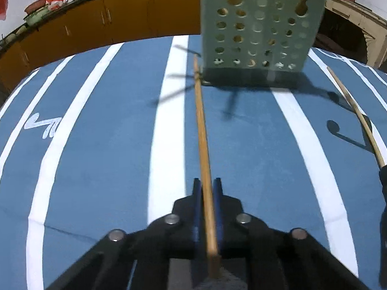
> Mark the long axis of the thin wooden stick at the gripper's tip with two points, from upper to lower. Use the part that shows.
(195, 55) and (215, 278)
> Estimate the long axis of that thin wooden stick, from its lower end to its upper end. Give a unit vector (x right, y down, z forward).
[-0.03, -0.76, 0.65]
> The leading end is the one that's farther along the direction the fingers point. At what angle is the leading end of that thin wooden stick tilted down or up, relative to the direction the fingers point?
33 degrees up
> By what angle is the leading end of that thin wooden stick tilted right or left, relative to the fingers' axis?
5 degrees left
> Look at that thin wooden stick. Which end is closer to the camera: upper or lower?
the lower end
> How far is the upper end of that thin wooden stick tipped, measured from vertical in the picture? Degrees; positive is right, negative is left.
-5
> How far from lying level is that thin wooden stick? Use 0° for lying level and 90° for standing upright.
5 degrees
